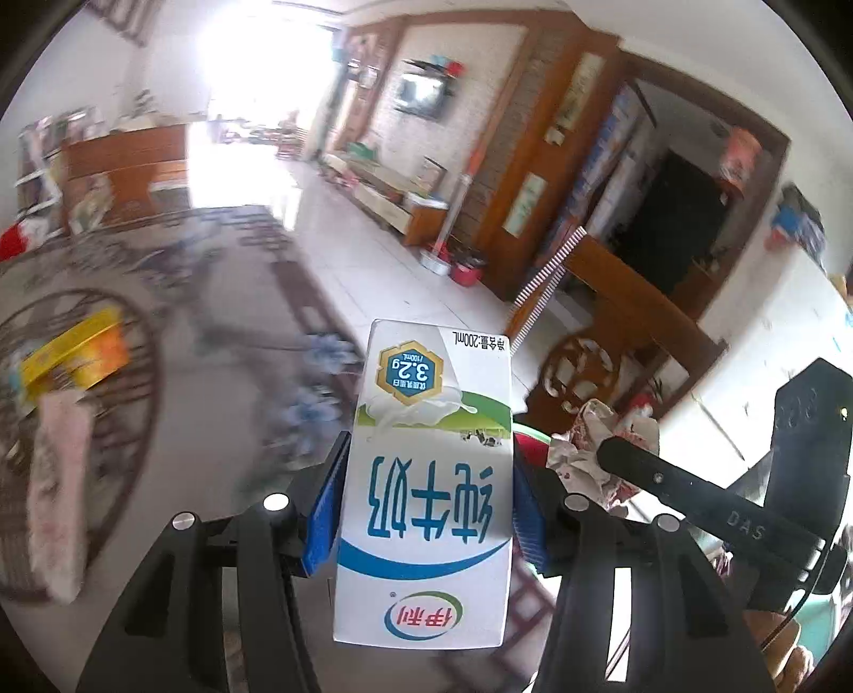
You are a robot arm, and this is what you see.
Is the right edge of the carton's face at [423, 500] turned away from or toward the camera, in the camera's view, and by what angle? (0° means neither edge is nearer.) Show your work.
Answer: Normal (right, down, forward): [0.11, -0.50, -0.86]
Result: 6 degrees away.
